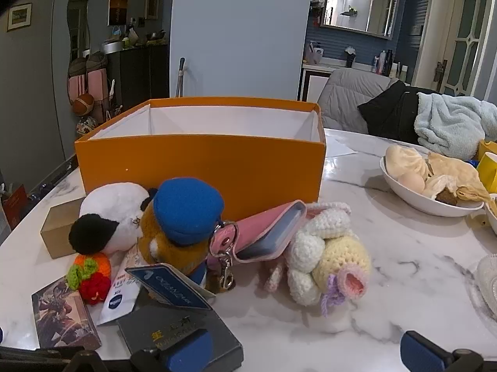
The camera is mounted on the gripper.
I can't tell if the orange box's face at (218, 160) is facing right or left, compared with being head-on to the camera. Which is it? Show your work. Normal (right, down, forward): x=-0.14, y=0.46, z=-0.88
Result: Left.
